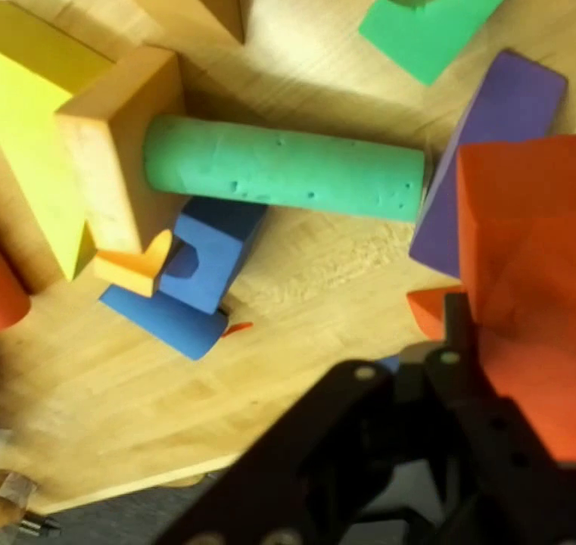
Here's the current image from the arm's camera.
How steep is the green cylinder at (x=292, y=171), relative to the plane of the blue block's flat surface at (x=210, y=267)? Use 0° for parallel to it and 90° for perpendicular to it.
7 degrees

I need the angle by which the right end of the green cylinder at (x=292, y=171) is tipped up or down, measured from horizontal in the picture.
8 degrees down

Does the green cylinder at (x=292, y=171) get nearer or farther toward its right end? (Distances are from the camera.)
nearer

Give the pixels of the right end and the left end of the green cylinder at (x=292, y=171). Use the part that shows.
(x=422, y=189) and (x=143, y=151)

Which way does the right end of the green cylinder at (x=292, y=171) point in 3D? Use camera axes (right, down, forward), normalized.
(0.97, 0.13, -0.19)

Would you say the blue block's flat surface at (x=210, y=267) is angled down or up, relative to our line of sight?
down

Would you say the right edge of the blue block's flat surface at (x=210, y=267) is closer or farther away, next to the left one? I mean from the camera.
closer

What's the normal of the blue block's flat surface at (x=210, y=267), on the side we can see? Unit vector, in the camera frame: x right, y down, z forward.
(-0.34, 0.66, -0.67)

